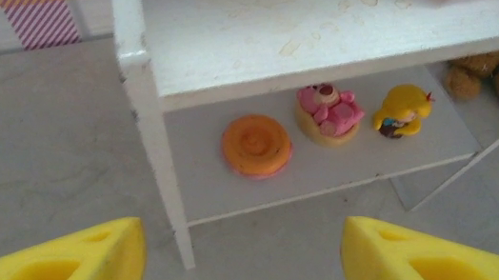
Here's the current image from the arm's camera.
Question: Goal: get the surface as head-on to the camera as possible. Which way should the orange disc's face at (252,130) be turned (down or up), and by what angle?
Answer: Turn it down by 30°.

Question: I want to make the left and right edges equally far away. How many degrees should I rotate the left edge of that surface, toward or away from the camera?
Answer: Turn it away from the camera by 3°.

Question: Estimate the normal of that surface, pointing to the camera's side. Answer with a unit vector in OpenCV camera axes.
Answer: [0.04, -0.47, -0.88]

